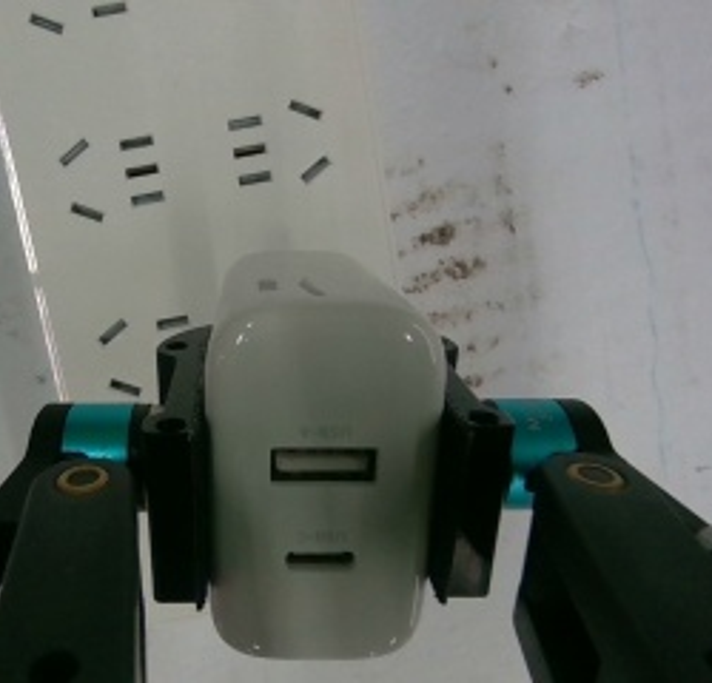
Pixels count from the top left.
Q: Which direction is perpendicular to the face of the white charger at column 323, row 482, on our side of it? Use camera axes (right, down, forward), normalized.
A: x=0.19, y=0.26, z=-0.95
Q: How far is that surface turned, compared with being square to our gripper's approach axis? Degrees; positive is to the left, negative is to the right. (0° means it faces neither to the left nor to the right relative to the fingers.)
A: 0
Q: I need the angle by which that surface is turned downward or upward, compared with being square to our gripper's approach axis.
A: 3 degrees up
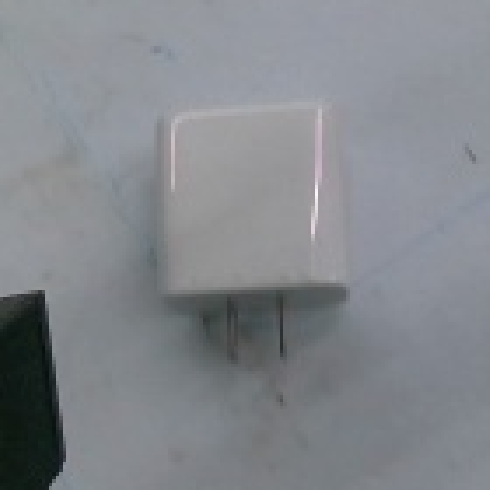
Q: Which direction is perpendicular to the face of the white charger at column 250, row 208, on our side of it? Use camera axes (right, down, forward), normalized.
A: x=-0.13, y=-0.29, z=-0.95
